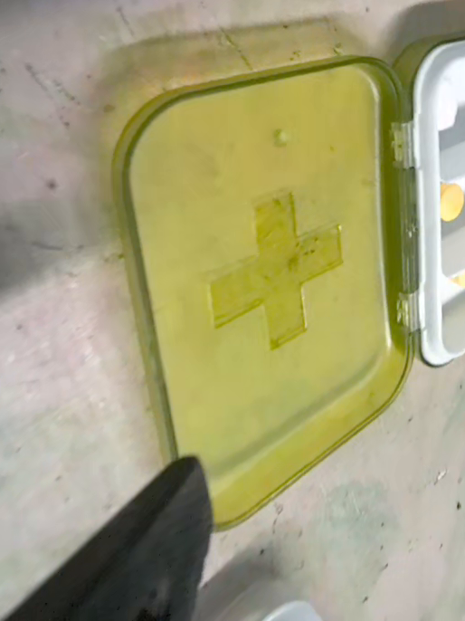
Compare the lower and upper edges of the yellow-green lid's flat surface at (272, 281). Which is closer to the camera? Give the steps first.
Normal (right, down, forward): x=0.49, y=0.39, z=-0.78
Result: upper
